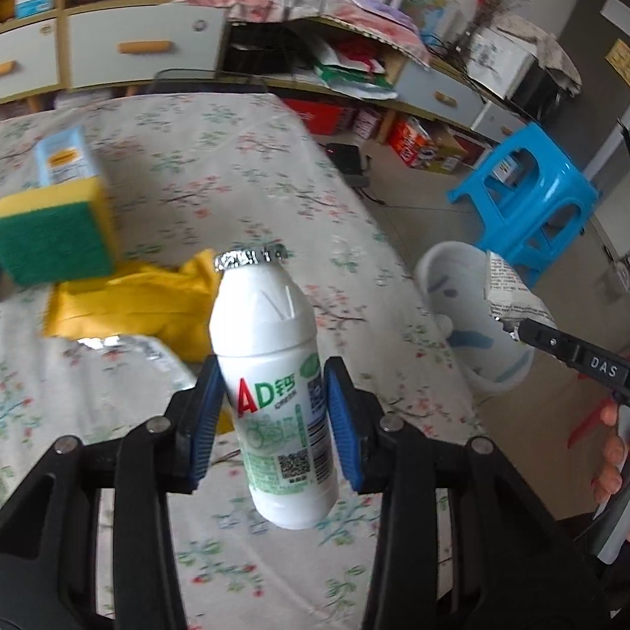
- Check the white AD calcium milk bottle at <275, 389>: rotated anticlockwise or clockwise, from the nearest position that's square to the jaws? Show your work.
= Ends: upper <251, 247>; lower <301, 529>
Axis, lower to upper (right, down, forward): (-0.18, -0.98, 0.02)
Fingers: (-0.14, -0.35, 0.93)
Result: anticlockwise
